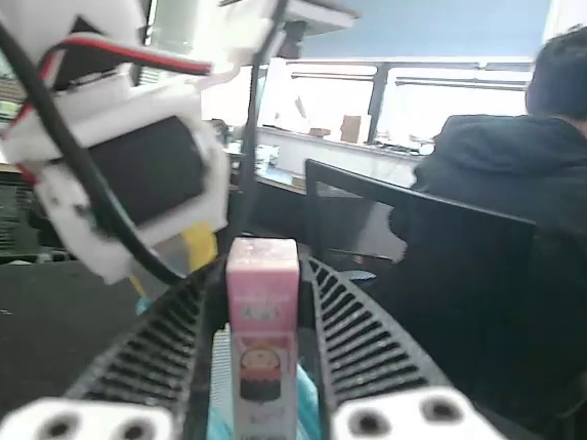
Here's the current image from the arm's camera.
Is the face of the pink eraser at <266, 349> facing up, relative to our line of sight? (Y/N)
N
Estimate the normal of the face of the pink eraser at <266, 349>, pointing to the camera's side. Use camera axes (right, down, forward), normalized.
x=0.15, y=0.36, z=-0.92
